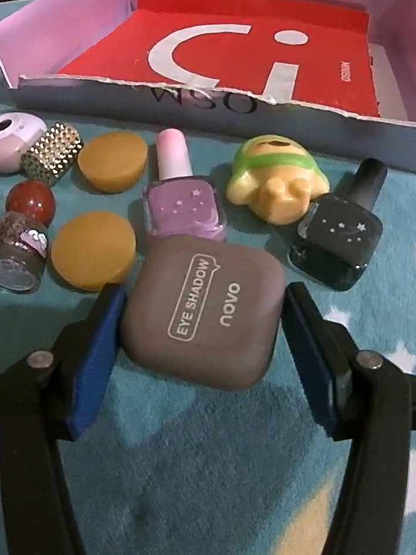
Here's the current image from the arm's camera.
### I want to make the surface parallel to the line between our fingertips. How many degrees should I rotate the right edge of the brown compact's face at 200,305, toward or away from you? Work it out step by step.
Normal (right, down, forward): [-0.03, -0.44, -0.90]
Line between the fingertips: [1.00, 0.00, 0.02]
Result: Turn it 3 degrees away from me.

